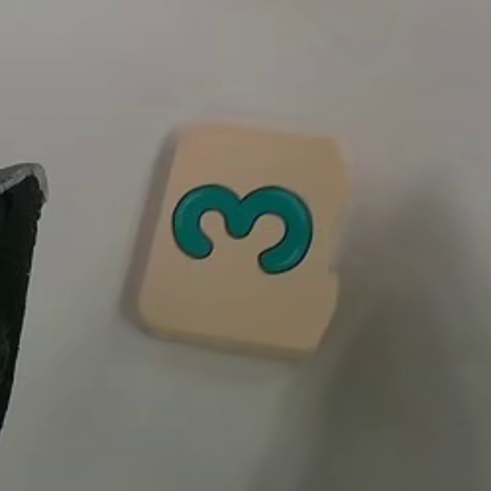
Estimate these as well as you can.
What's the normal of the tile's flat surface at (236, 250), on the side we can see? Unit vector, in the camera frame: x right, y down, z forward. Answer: x=0.02, y=-0.41, z=-0.91
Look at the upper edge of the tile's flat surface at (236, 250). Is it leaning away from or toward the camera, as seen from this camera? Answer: away
